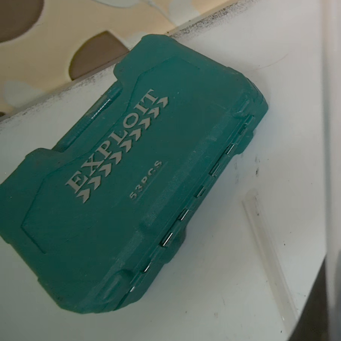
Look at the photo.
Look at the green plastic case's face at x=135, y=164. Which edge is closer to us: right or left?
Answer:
right
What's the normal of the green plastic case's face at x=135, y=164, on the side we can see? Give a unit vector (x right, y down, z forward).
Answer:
[-0.64, -0.28, -0.72]
